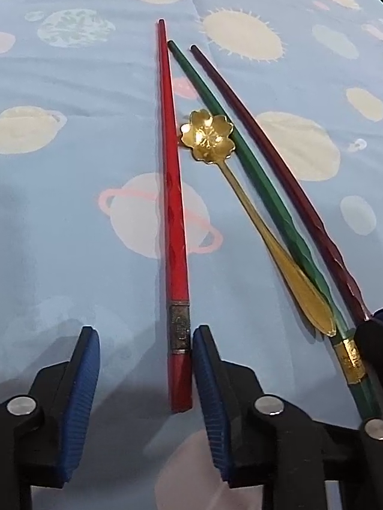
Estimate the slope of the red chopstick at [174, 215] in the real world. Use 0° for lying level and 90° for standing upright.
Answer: 0 deg
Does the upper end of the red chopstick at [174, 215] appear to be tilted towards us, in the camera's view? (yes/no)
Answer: No
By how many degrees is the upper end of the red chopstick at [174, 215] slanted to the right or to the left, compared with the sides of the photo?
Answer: 3 deg left
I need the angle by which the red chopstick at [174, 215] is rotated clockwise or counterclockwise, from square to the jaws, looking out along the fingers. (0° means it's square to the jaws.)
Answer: 0 deg
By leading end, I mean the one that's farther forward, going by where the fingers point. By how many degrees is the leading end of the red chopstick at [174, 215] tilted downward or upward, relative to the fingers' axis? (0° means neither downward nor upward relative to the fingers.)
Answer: 47 deg up
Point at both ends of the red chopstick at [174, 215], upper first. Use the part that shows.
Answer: [161, 19] and [180, 412]
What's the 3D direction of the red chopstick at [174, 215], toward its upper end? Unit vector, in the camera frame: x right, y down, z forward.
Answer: [-0.06, -0.90, 0.42]
